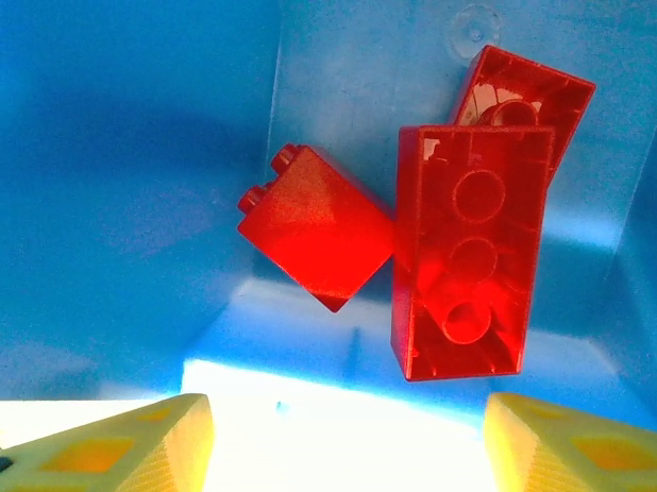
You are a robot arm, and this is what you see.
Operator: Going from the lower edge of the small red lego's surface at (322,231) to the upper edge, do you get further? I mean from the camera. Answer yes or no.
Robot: No
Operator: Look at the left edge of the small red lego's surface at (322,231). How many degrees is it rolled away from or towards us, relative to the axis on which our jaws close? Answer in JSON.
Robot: {"direction": "none", "degrees": 0}
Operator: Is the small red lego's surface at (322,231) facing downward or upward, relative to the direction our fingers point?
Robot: Up
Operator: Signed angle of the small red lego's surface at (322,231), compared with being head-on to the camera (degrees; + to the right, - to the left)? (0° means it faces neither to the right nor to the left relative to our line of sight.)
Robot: -3
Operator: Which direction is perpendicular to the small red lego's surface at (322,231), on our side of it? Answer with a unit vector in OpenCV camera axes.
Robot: (-0.04, 0.20, -0.98)
